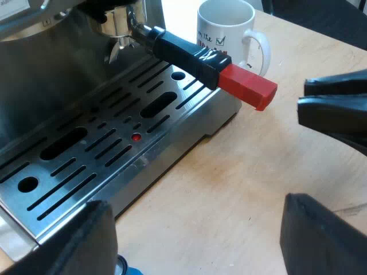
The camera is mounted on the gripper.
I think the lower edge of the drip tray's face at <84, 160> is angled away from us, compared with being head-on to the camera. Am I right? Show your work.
Normal (right, down, forward): x=0.00, y=-0.68, z=-0.74
Result: no
